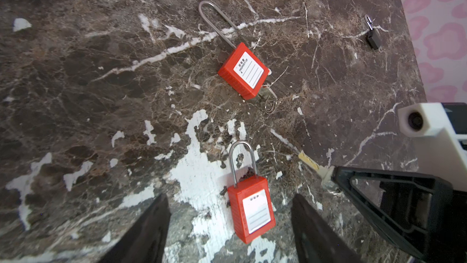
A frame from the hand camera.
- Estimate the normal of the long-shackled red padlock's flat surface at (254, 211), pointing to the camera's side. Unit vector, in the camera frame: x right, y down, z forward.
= (0.47, 0.00, -0.88)
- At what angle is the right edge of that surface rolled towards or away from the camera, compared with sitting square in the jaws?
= 26° away from the camera.
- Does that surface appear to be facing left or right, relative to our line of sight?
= Right.
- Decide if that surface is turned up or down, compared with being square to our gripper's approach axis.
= Up.
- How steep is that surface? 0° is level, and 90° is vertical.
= 1°.
